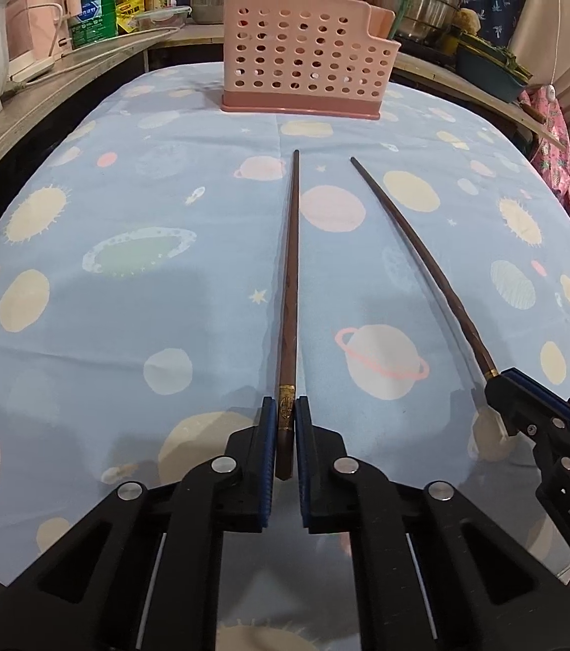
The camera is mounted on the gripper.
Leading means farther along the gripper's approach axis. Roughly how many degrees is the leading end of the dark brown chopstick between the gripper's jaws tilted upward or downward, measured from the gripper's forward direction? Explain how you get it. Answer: Ends: upper (295, 149); lower (282, 479)
Axis, lower to upper (right, down, forward): x=0.04, y=-0.86, z=0.50
Fingers: x=-0.01, y=-0.27, z=0.96
Result: 44° up.
